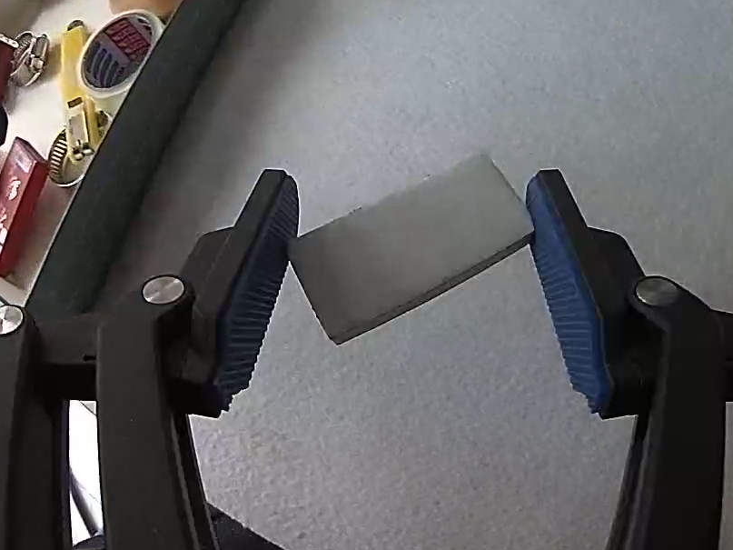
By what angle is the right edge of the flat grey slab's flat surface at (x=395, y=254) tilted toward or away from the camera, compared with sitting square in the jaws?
0 degrees.
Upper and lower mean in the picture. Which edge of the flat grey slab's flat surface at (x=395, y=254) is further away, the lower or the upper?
Upper.
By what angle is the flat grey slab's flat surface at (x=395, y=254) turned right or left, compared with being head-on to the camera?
Left by 1 degree.
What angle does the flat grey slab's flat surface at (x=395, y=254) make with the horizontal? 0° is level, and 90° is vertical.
16 degrees.
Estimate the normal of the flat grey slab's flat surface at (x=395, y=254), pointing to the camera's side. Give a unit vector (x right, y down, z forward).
[-0.07, -0.35, -0.94]
